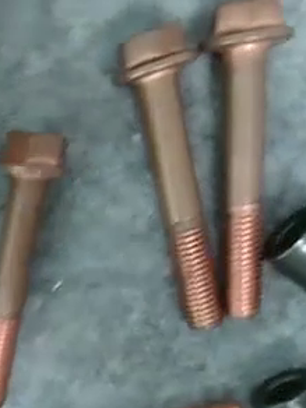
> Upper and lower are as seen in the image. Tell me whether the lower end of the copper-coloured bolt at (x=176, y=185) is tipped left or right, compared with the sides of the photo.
Right.
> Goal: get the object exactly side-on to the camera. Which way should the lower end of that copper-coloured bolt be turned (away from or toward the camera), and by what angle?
Turn it 8 degrees toward the camera.
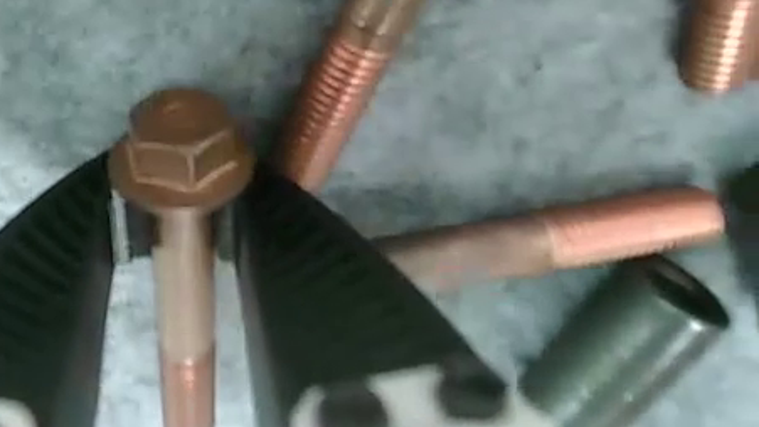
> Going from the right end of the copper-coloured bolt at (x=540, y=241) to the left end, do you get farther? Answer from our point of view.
No.
